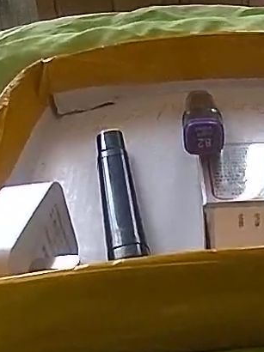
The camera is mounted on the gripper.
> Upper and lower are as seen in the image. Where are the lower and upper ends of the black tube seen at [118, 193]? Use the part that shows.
[129, 259] and [108, 129]
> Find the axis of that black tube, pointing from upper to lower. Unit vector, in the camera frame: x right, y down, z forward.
(0.10, 0.48, -0.87)
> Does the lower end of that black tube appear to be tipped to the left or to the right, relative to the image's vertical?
to the right
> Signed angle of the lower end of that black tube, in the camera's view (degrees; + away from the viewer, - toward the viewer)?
-60
